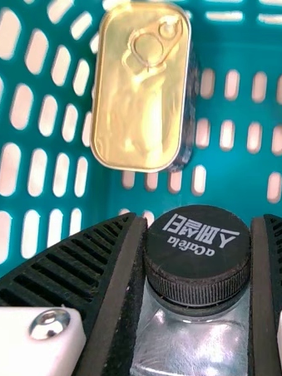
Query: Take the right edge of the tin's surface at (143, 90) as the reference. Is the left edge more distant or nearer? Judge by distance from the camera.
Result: More distant.
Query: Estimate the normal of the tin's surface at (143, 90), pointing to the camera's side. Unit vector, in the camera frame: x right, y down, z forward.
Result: [-0.29, -0.01, -0.96]
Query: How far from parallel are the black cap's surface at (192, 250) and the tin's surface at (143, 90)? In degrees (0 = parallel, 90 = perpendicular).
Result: 51 degrees.
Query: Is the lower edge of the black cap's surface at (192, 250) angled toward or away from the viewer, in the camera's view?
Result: Toward.
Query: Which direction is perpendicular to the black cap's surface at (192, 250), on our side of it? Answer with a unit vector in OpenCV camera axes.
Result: [-0.16, -0.78, -0.60]
